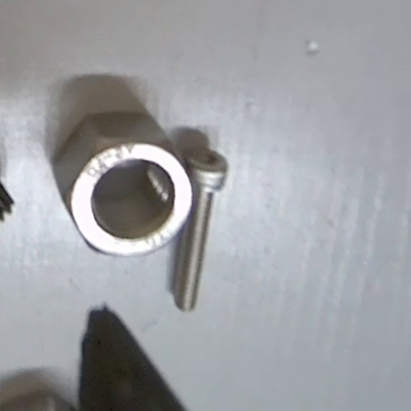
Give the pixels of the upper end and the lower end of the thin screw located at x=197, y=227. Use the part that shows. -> x=214, y=148 and x=181, y=310
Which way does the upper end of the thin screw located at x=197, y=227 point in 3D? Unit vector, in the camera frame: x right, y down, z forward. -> [0.23, -0.84, -0.50]
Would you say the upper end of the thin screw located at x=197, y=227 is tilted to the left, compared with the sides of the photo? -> No
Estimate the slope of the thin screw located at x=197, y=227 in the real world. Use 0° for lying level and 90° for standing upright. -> 2 degrees
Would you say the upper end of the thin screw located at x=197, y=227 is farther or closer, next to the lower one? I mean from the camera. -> Closer
